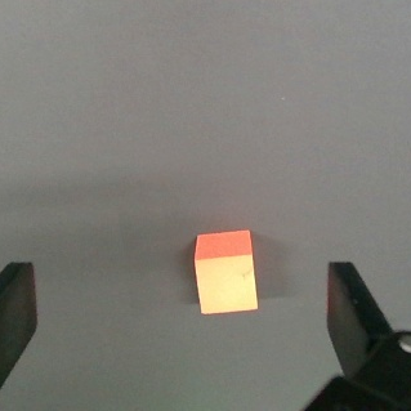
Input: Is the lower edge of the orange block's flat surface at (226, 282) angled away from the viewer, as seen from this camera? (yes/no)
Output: yes
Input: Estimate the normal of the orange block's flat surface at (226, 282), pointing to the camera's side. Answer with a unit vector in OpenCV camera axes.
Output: [-0.02, 0.36, -0.93]
